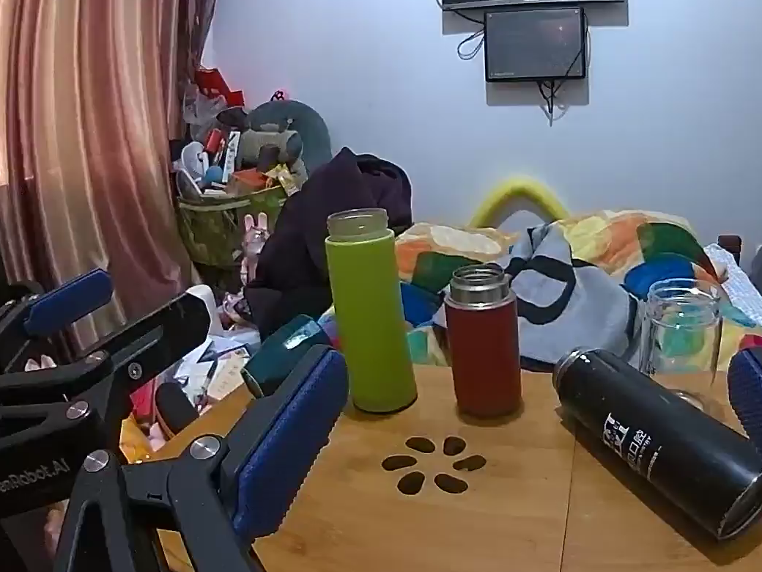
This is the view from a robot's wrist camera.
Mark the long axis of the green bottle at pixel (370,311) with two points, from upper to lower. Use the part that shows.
(355,209) and (390,412)
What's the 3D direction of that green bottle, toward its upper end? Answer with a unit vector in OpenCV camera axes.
x=-0.14, y=-0.95, z=-0.28
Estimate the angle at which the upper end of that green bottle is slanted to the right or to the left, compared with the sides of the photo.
left by 10 deg
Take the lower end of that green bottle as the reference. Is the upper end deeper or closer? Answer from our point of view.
closer
